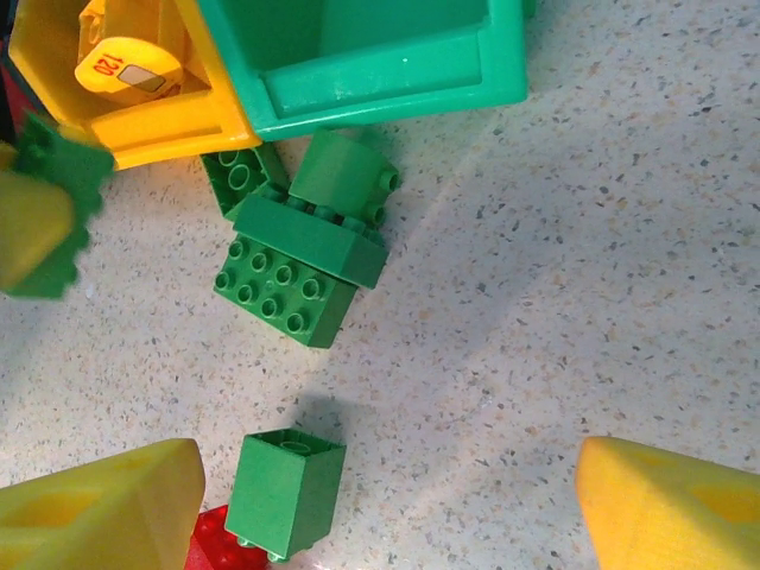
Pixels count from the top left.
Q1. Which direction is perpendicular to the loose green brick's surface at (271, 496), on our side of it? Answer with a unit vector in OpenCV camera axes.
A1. [-0.41, -0.18, -0.90]

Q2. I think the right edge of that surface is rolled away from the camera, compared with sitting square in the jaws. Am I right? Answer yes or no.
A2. no

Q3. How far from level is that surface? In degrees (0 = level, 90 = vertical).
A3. 1°

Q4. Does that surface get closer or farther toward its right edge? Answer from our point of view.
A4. closer

